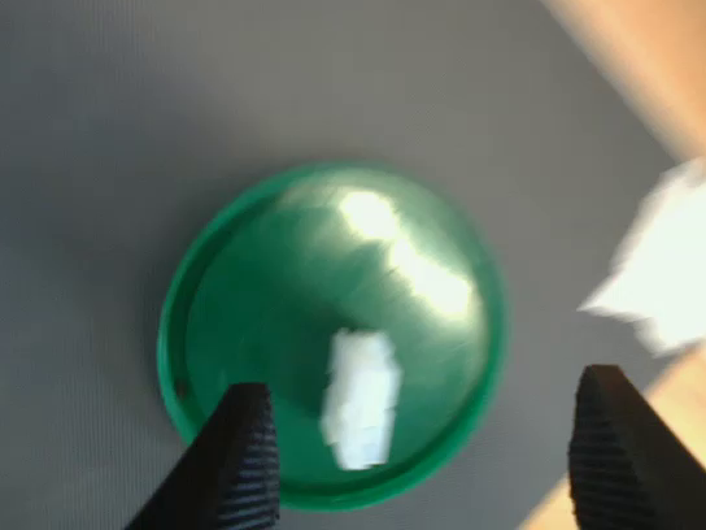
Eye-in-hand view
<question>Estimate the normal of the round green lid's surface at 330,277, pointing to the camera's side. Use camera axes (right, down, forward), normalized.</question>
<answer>x=0.19, y=0.26, z=-0.95</answer>
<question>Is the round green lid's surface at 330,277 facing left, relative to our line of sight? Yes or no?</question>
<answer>no</answer>
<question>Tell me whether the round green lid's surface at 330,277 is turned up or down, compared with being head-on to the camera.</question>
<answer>down</answer>
